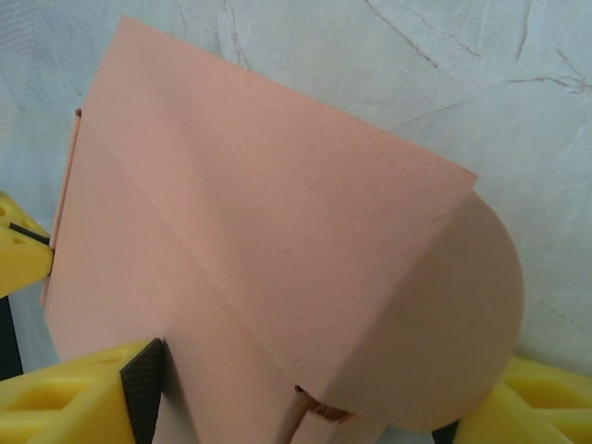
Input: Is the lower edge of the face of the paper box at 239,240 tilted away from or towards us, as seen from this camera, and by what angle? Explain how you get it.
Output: Normal (right, down, forward): (-0.66, -0.03, -0.75)
Result: 0°
